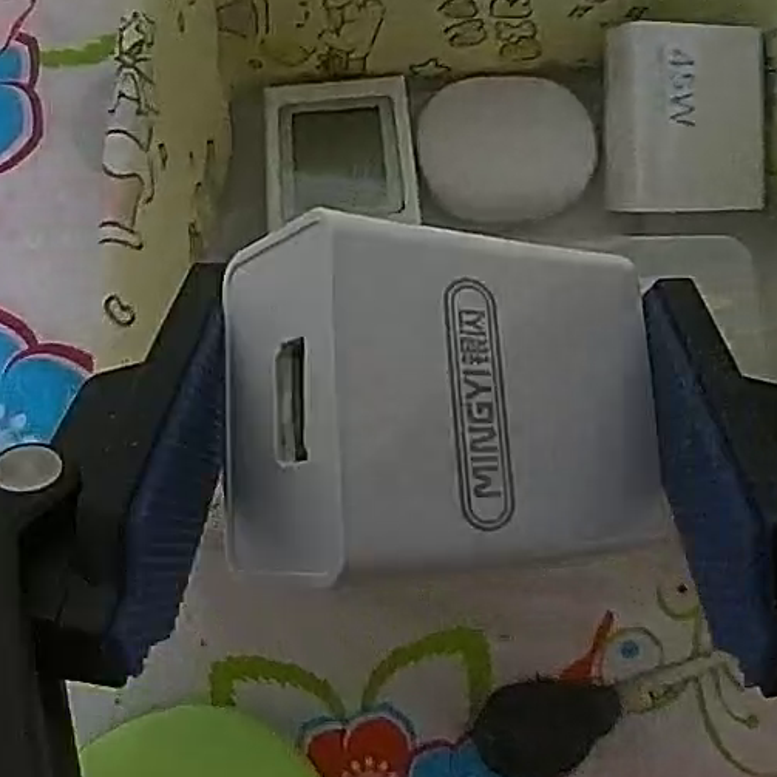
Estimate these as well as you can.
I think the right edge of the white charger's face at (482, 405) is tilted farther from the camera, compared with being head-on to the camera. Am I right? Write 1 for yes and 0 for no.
1
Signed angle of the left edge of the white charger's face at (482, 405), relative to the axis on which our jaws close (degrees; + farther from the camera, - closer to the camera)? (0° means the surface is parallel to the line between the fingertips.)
-25
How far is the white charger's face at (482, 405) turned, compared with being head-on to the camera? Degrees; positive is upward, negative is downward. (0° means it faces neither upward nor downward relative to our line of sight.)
6
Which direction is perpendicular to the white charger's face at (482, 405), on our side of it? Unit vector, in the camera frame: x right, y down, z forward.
(0.40, -0.10, -0.91)
